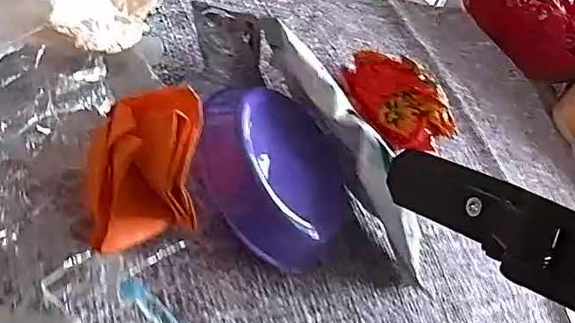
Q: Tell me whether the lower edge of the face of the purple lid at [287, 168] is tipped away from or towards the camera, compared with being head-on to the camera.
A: Towards.
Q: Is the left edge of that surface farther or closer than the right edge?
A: Closer.
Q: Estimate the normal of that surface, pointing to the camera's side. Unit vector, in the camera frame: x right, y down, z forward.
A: [0.68, -0.41, -0.61]
